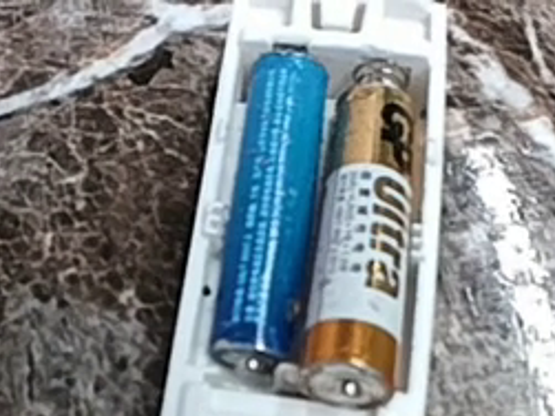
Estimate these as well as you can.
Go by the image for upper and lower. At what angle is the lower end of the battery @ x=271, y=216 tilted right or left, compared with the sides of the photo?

8° left.

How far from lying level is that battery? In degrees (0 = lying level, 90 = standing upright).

2°.

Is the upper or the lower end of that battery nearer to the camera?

The lower end.

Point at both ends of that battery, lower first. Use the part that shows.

x=245, y=381 and x=294, y=51

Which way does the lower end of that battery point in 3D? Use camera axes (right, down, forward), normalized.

[-0.13, 0.86, -0.49]

